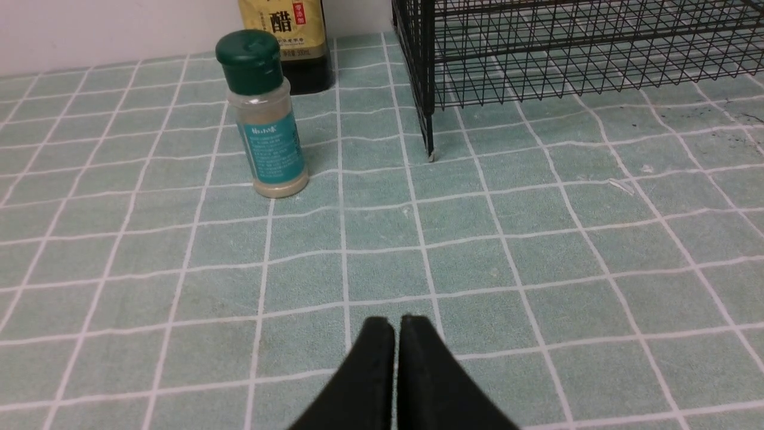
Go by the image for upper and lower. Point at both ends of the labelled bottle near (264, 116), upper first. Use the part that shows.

(243, 30) and (284, 196)

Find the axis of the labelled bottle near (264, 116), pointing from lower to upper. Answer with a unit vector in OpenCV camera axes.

[-0.06, -0.74, -0.67]

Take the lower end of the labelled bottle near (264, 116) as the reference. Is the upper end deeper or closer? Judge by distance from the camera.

closer

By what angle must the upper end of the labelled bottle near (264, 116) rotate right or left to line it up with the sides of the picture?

turn it right by 14 deg

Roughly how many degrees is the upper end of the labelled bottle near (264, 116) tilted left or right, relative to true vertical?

0 deg

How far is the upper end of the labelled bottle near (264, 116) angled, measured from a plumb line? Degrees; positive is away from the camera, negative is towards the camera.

0

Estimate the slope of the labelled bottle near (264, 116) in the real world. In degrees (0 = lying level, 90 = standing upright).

90 deg

